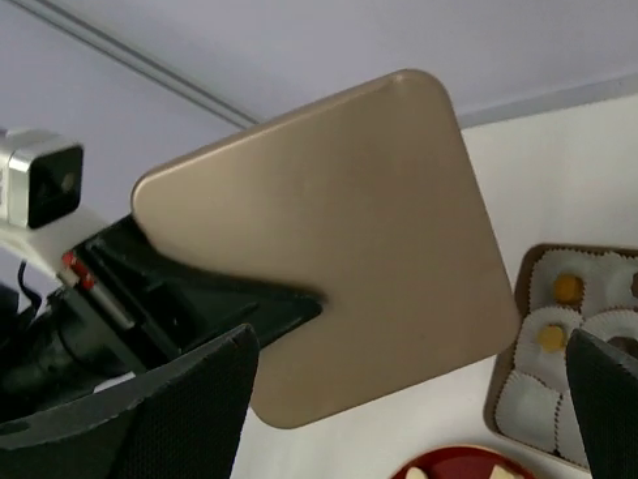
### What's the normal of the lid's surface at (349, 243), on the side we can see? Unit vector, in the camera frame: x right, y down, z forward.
x=-0.09, y=0.30, z=-0.95

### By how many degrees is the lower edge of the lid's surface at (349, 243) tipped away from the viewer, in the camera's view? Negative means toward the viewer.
18

